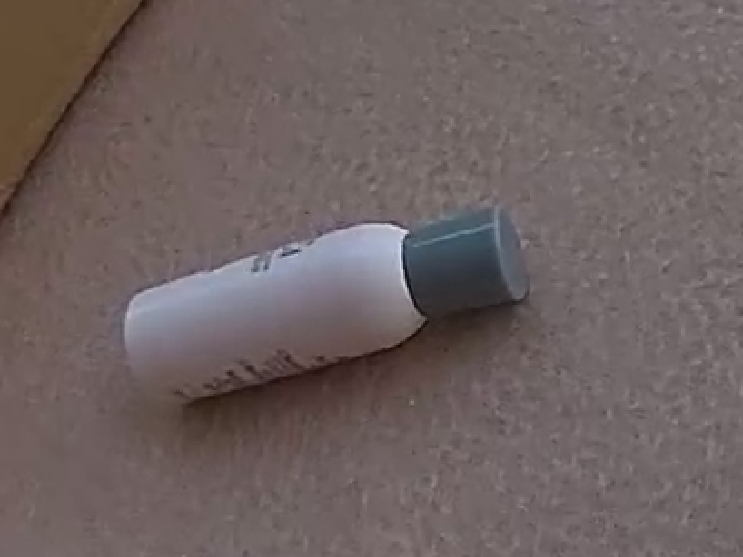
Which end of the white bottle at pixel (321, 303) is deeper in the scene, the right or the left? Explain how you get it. Ends: right (521, 248); left (126, 363)
Axis, left to right (right, down, forward): x=0.92, y=-0.24, z=-0.30
Result: The left end.
